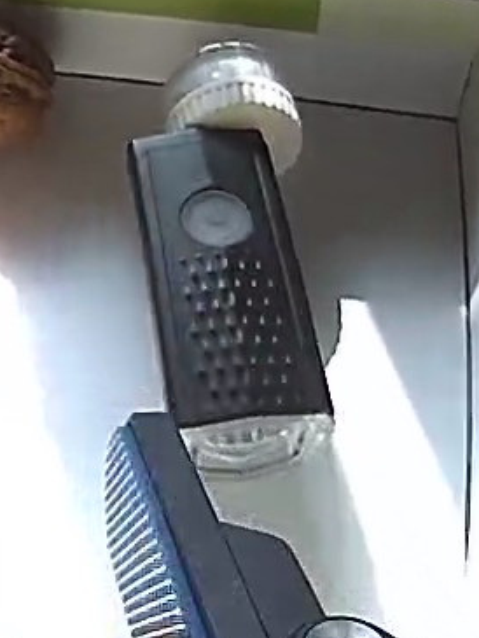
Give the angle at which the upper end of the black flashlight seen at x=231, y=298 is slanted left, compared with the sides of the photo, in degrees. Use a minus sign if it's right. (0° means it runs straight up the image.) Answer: 9
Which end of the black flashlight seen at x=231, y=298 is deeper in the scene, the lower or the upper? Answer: Upper
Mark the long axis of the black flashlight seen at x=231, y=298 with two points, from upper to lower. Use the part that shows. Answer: x=201, y=125 and x=256, y=472
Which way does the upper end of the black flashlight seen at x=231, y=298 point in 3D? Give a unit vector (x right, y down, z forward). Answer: x=-0.14, y=-0.82, z=0.55
